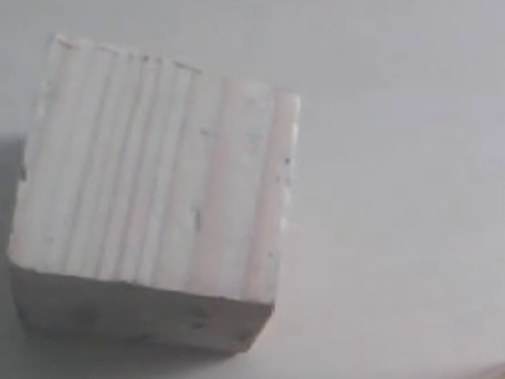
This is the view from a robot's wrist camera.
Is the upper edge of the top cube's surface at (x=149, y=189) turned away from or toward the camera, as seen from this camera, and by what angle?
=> away from the camera by 22°
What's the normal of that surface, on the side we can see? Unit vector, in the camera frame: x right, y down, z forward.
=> (0.14, -0.38, -0.92)
